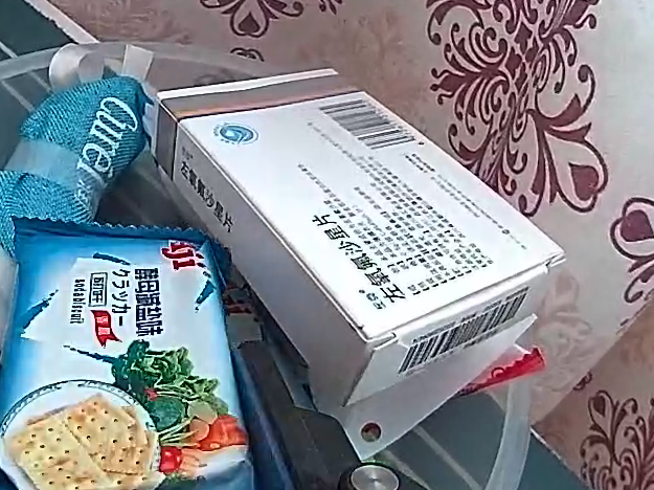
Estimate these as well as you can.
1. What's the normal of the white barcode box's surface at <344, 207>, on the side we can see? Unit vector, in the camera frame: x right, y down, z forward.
x=0.22, y=-0.76, z=-0.61
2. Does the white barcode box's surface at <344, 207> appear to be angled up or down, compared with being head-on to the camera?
Up.
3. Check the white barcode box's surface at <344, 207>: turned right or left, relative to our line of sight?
Right.
